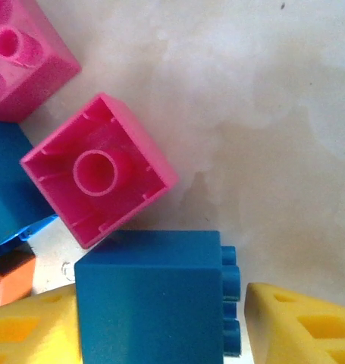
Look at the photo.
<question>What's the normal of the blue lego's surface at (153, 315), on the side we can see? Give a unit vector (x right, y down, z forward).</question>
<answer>x=-0.10, y=0.10, z=-0.99</answer>
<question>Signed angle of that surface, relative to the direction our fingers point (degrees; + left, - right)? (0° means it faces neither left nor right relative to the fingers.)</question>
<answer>7</answer>
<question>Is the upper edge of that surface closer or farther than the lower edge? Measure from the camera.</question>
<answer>Closer</answer>
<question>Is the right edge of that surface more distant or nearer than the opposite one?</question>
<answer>Nearer</answer>
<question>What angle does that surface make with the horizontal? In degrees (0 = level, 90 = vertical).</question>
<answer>2 degrees</answer>
